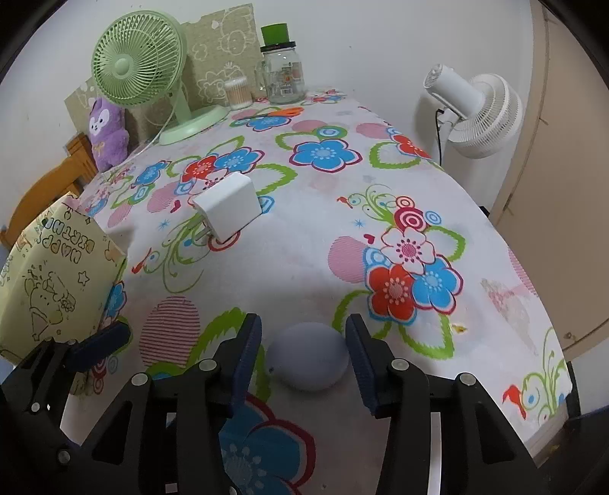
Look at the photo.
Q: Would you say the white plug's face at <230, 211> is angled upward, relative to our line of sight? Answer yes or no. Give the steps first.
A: Normal (right, down, forward): x=0.71, y=0.46, z=-0.53
Result: No.
